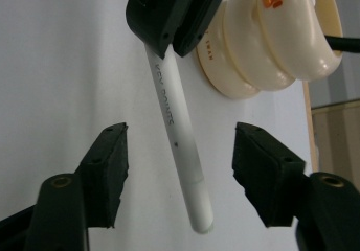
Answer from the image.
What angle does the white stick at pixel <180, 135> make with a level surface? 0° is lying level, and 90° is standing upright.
2°.
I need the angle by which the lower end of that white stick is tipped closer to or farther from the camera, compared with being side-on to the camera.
Farther by 9°.
